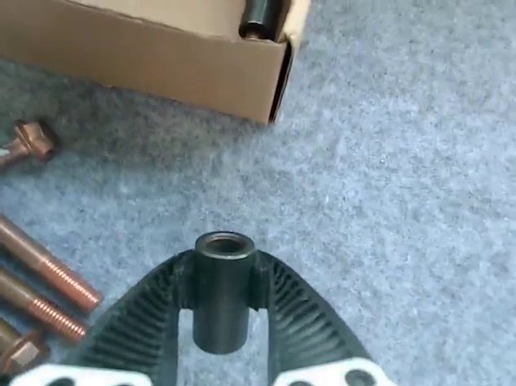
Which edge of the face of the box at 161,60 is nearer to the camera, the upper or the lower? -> the upper edge
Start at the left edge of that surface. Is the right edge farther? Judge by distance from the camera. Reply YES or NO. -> NO
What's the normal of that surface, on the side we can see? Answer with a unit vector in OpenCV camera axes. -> (-0.22, 0.94, -0.25)
